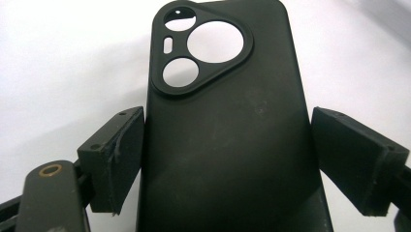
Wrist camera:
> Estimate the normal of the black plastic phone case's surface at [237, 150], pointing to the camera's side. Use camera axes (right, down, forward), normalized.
[-0.10, -0.26, -0.96]
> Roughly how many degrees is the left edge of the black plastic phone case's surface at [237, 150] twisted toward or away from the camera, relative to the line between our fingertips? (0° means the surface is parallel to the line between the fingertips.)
away from the camera by 6 deg
